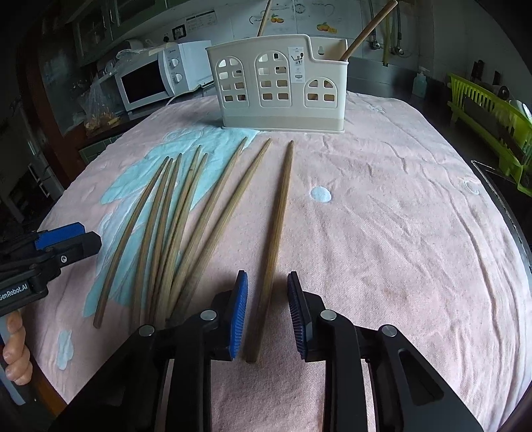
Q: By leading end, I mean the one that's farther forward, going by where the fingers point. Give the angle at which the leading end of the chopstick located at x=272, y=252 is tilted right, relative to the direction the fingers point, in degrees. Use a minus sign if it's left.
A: 12
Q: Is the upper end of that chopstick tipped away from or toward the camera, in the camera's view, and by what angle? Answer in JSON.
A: {"direction": "away", "degrees": 43}
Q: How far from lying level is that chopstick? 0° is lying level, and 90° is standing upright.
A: 1 degree
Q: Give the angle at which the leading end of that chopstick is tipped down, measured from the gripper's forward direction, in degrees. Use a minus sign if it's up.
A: -37
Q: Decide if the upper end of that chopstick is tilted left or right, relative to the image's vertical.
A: right
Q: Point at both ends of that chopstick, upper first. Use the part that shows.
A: x=291, y=140 and x=251, y=363
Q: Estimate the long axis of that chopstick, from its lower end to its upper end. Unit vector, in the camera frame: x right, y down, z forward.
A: [0.17, -0.75, 0.64]
